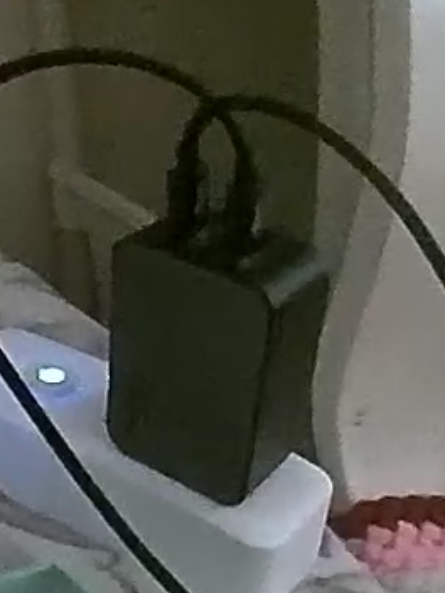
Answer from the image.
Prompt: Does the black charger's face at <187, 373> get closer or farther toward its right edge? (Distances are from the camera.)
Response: closer

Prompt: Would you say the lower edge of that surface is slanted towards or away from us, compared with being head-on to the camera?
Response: away

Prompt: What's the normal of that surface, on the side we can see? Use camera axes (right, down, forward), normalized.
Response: x=-0.42, y=0.35, z=-0.84

